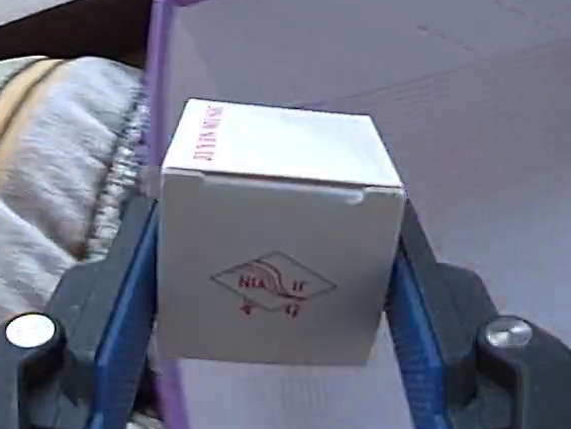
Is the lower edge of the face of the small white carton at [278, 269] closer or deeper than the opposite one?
deeper
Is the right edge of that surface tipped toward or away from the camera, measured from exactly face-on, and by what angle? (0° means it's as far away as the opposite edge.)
toward the camera by 4 deg
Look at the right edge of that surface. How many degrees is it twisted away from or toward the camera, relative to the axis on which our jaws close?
toward the camera by 4 deg
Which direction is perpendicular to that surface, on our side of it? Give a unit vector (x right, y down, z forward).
(-0.05, 0.45, -0.89)
